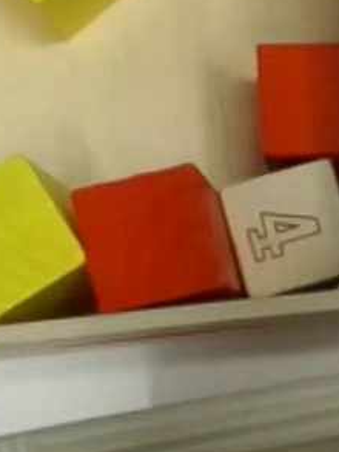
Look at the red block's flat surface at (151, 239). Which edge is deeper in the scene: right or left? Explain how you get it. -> Normal (right, down, forward): x=-0.16, y=-0.11, z=-0.98
Result: the left edge
